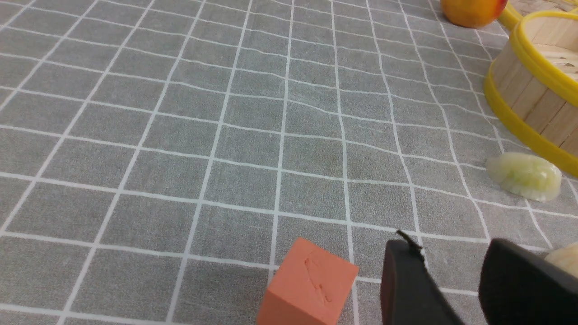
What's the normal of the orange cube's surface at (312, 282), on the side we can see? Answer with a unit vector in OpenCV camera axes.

(0.19, -0.71, -0.68)

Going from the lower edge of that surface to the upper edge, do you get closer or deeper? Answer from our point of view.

Deeper.

